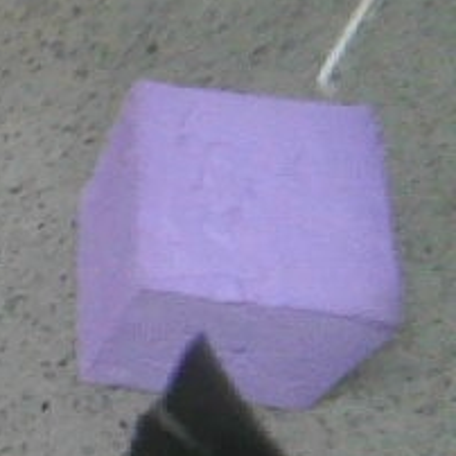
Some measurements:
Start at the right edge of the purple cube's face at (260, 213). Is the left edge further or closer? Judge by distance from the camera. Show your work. Normal (right, down, forward): x=0.32, y=-0.49, z=-0.81
Result: Closer
